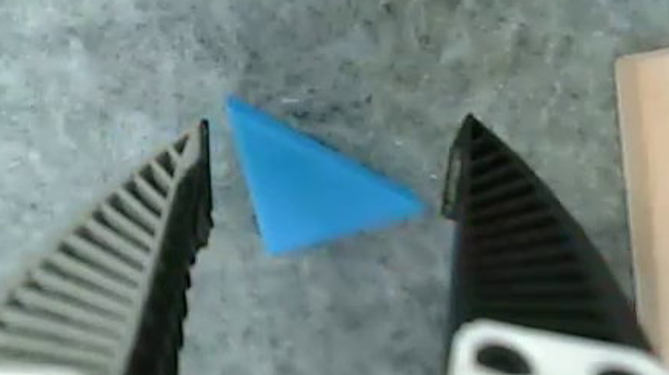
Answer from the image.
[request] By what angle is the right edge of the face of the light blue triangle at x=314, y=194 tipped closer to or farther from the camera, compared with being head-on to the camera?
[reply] 10 degrees farther from the camera
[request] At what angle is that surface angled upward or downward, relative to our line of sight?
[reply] 13 degrees downward
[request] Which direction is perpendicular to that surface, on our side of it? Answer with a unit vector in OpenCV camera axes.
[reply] (0.20, 0.21, -0.96)
